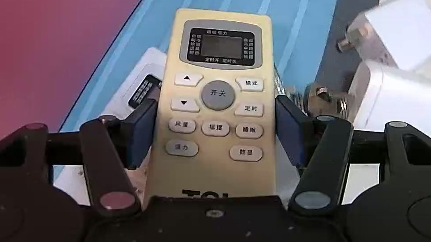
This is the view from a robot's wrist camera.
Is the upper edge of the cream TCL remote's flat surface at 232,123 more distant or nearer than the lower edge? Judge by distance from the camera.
More distant.
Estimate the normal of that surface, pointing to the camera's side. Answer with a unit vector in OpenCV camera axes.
(-0.03, -0.32, -0.95)
